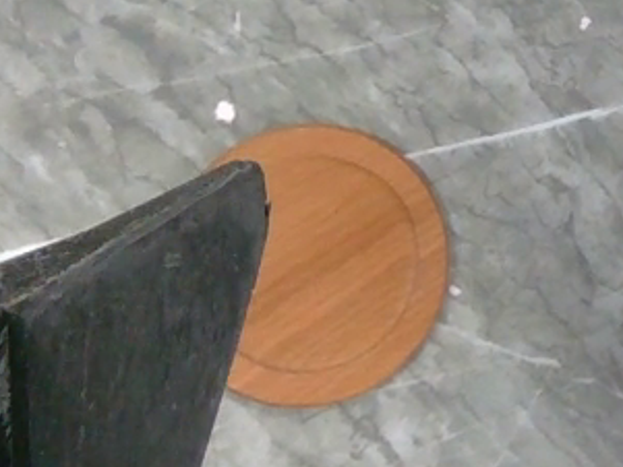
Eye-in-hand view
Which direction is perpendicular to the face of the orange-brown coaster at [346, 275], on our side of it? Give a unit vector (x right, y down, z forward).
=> x=0.06, y=0.04, z=-1.00
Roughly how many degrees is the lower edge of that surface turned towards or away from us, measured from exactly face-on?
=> 5 deg away
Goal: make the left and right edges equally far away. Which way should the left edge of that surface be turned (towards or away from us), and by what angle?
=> Turn it 6 deg away from us
